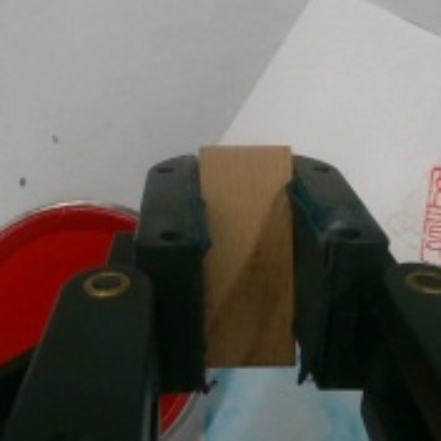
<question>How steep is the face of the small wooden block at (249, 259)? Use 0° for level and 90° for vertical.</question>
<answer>14°</answer>
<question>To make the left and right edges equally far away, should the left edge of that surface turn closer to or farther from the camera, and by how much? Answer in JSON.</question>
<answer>{"turn": "farther", "degrees": 6}</answer>
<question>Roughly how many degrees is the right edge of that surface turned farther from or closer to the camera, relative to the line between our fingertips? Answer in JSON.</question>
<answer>{"direction": "farther", "degrees": 2}</answer>
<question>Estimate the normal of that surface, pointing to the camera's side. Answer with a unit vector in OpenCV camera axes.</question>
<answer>(0.06, -0.02, -1.00)</answer>
